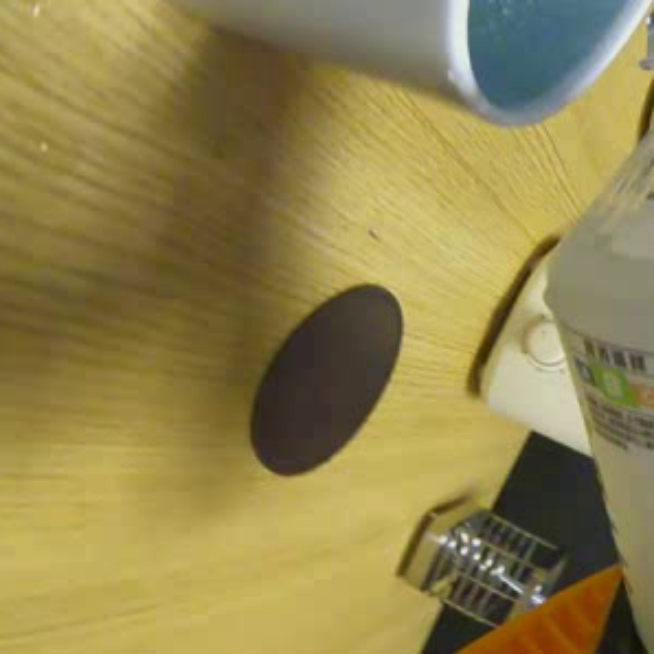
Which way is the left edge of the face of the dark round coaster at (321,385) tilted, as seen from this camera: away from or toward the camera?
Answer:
Toward.
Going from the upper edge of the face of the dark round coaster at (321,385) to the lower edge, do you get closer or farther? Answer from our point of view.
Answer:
Farther.
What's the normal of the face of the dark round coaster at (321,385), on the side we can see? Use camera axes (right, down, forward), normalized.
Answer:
(0.73, 0.45, -0.51)
